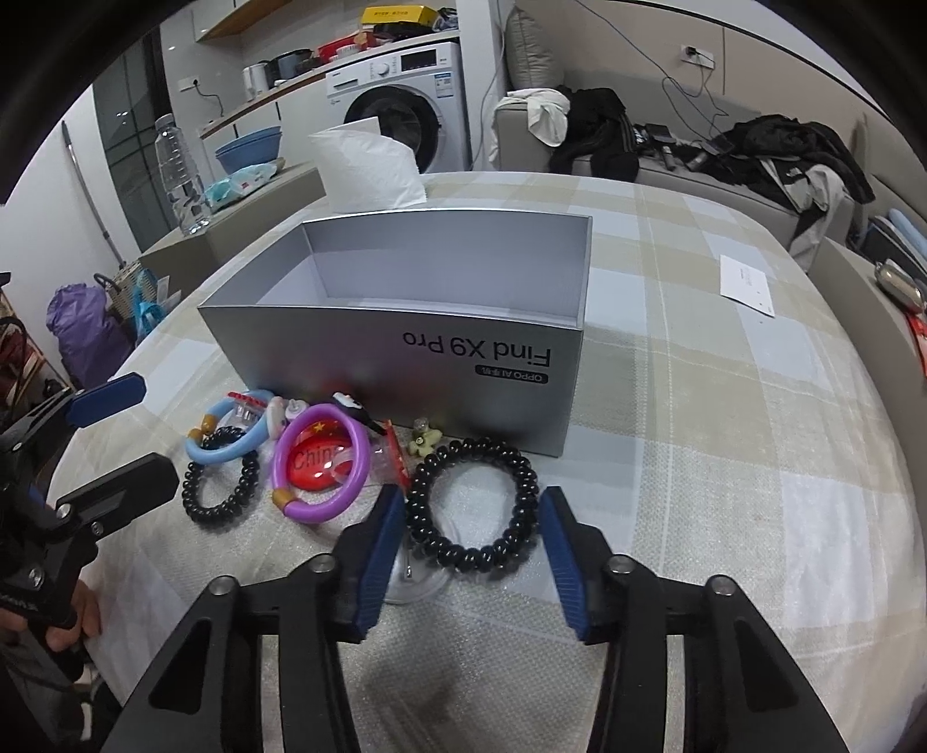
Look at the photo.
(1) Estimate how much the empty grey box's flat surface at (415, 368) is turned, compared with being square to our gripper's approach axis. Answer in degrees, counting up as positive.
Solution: -35
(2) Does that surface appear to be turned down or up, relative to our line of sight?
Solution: down
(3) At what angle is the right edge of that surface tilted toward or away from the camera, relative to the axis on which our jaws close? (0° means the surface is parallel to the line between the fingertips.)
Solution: 17° toward
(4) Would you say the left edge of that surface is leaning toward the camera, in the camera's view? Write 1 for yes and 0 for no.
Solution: 0
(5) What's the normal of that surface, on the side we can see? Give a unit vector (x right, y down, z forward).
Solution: x=-0.31, y=0.69, z=-0.66
